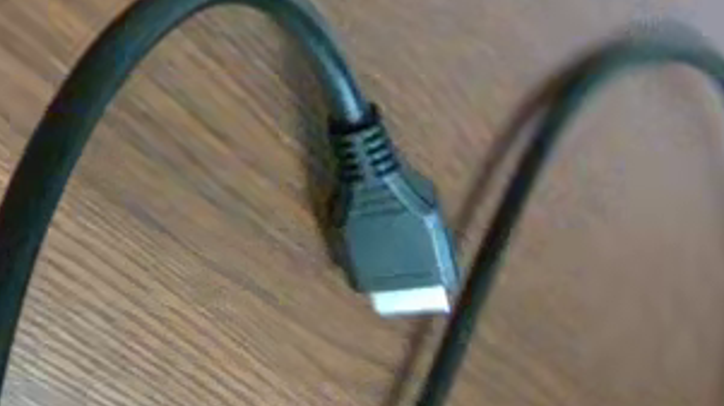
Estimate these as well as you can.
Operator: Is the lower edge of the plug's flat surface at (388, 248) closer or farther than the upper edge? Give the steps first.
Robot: Normal (right, down, forward): x=0.11, y=0.56, z=-0.82
Result: farther
